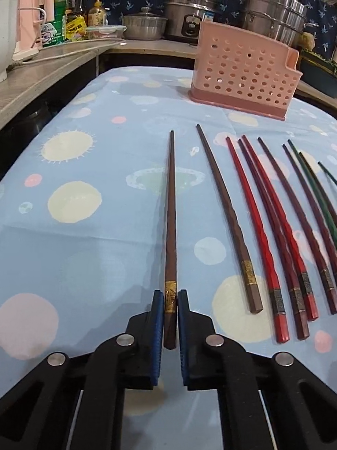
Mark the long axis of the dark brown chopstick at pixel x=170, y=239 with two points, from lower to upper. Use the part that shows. x=170, y=349 and x=171, y=130
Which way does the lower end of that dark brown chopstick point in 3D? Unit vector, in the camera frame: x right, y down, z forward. x=-0.01, y=0.74, z=-0.67
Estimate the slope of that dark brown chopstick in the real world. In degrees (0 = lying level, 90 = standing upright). 5 deg
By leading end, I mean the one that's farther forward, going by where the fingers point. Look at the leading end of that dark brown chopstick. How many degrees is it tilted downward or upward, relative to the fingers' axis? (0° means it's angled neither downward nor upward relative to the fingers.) 36 deg upward
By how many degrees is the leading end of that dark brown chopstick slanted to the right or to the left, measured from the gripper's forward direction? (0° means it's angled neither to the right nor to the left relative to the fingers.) 1 deg to the right
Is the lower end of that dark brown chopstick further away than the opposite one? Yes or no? no
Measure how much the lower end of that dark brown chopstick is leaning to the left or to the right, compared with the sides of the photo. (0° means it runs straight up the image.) 0 deg
